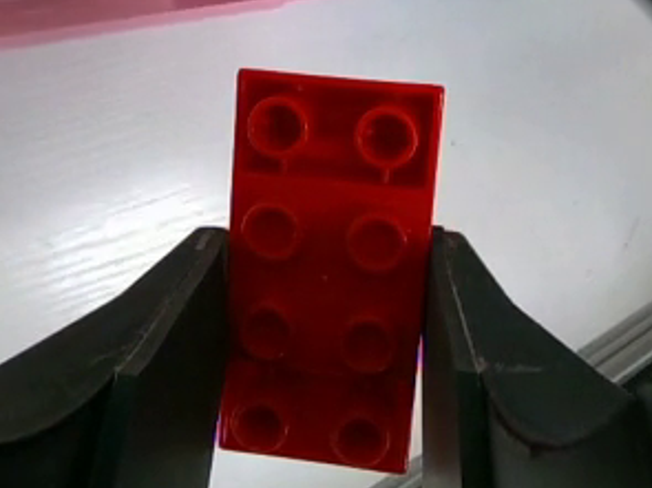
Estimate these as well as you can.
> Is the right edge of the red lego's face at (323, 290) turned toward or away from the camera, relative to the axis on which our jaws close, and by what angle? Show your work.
Normal (right, down, forward): [-0.11, 0.22, -0.97]
Line between the fingertips: [1.00, 0.01, -0.03]
Result: toward the camera by 5 degrees
